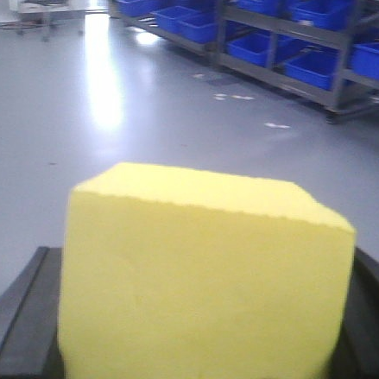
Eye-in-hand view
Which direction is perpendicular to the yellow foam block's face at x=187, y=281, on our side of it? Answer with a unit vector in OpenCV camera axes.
[-0.02, 0.23, -0.97]

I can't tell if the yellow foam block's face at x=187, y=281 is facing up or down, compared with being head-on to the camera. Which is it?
down

